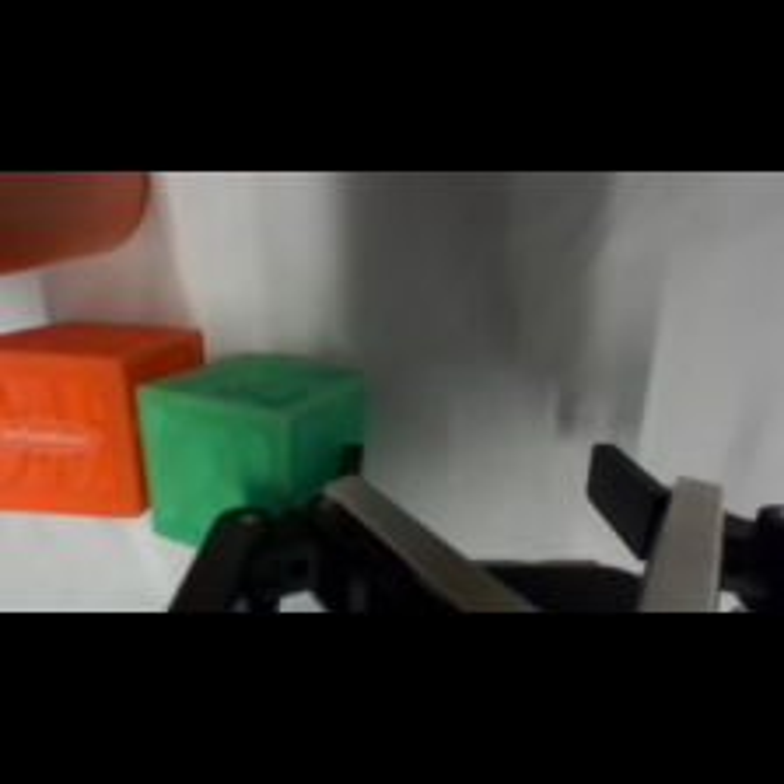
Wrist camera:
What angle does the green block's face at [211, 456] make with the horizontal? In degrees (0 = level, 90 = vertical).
13 deg
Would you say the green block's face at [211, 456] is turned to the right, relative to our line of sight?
No
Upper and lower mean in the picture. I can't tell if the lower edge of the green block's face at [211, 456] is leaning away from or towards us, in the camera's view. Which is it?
Away from us
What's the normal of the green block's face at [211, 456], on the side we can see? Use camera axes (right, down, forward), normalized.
x=-0.21, y=0.19, z=-0.96
